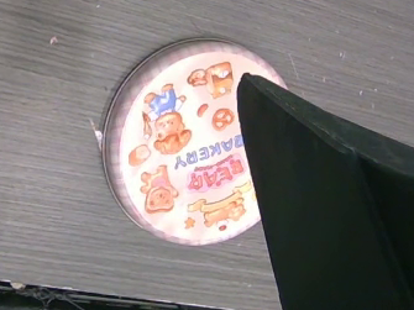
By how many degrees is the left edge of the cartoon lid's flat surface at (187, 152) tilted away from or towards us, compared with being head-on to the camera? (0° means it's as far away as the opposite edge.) Towards us by 26 degrees.
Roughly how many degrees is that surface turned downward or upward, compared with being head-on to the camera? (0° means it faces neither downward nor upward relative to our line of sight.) Downward by 20 degrees.
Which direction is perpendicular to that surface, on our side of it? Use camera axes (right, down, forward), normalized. x=0.45, y=0.31, z=-0.84
